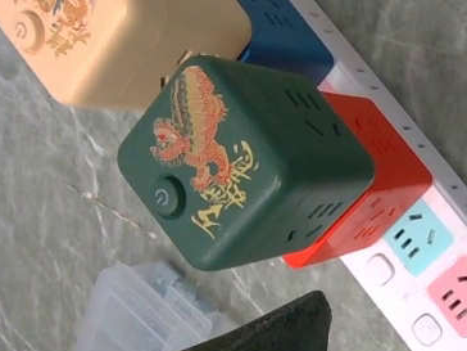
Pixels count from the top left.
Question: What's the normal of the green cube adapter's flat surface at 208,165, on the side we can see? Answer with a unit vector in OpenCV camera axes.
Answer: [-0.67, 0.03, -0.74]

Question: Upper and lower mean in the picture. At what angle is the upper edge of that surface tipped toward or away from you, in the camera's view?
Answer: Toward me by 2 degrees

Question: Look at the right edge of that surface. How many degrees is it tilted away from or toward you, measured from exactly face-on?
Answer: Toward me by 44 degrees

